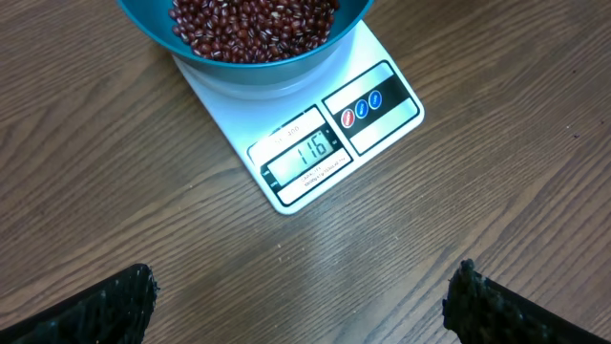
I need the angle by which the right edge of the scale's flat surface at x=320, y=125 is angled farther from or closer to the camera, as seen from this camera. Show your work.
Normal (right, down, forward): x=0.12, y=-0.07, z=-0.99
Result: 10 degrees farther
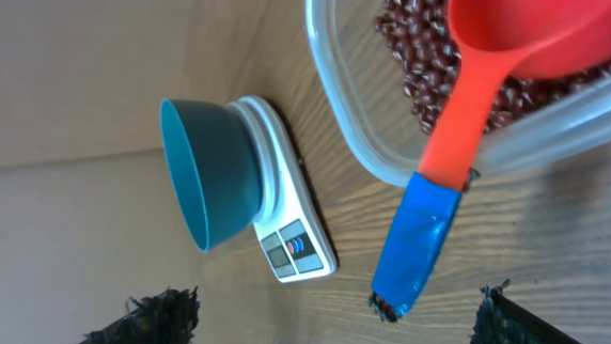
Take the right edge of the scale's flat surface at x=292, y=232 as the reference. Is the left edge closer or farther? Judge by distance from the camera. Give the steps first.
Normal (right, down, forward): x=-0.82, y=0.29, z=-0.50
Result: farther
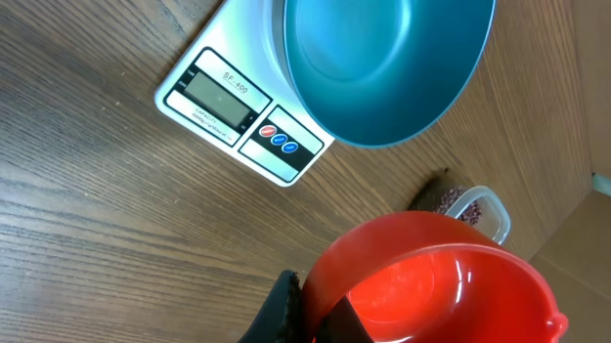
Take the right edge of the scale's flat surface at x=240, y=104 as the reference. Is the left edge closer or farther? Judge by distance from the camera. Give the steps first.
Normal (right, down, forward): x=0.37, y=0.50, z=-0.78
Result: closer
